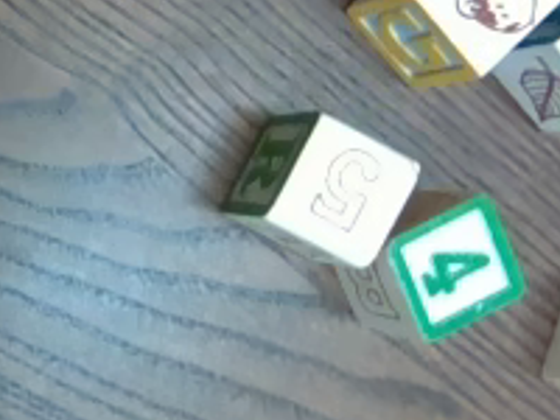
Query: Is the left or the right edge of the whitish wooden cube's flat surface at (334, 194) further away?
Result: Right.
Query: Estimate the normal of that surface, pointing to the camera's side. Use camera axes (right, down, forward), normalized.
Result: x=0.42, y=0.08, z=-0.91
